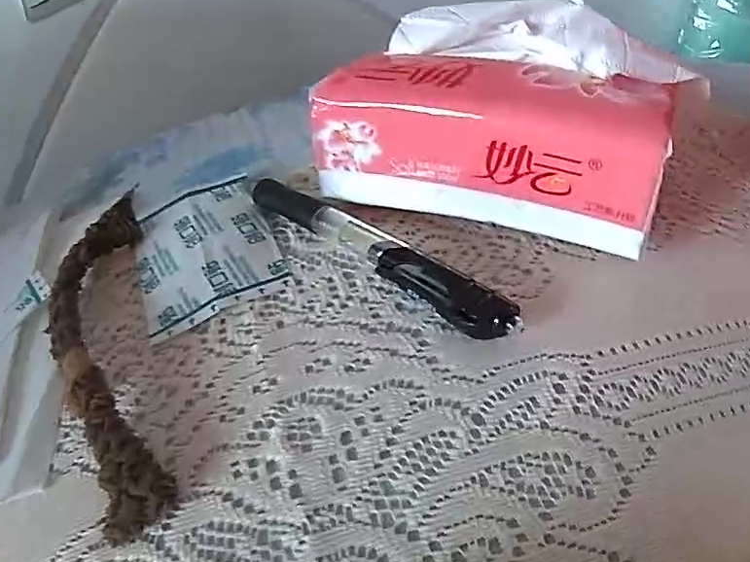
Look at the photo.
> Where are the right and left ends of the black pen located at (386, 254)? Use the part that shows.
(514, 333) and (255, 183)
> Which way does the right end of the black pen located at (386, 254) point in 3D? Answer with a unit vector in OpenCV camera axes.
(0.65, 0.43, -0.62)
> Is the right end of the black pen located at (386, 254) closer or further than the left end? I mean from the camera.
Closer.
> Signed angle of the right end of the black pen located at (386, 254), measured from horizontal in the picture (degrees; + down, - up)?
30
